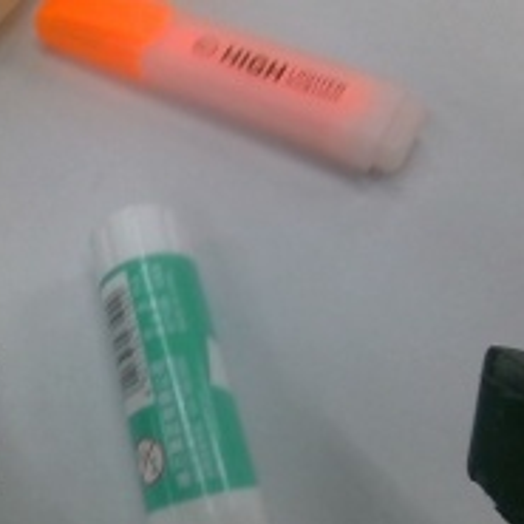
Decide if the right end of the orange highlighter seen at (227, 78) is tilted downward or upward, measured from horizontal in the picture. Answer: Down.
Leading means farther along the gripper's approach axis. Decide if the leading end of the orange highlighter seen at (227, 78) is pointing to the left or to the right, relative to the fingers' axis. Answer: Left.
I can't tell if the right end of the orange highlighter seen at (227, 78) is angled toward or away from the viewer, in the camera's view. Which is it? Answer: Toward.
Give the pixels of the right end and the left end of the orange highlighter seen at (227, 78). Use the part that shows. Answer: (416, 136) and (34, 20)
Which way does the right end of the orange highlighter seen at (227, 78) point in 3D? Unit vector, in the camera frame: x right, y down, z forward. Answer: [0.91, 0.36, -0.20]
